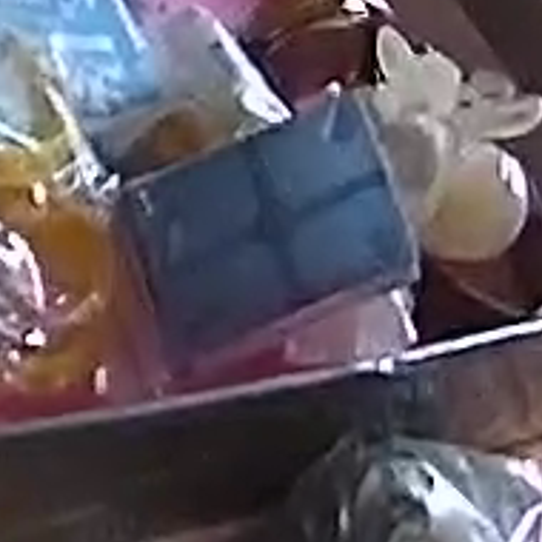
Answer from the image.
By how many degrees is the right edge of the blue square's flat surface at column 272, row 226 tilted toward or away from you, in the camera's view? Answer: Away from me by 6°.
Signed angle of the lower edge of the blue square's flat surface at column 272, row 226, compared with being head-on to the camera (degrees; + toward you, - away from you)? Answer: 9
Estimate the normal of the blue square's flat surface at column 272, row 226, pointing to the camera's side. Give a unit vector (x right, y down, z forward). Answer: x=0.11, y=-0.12, z=-0.99
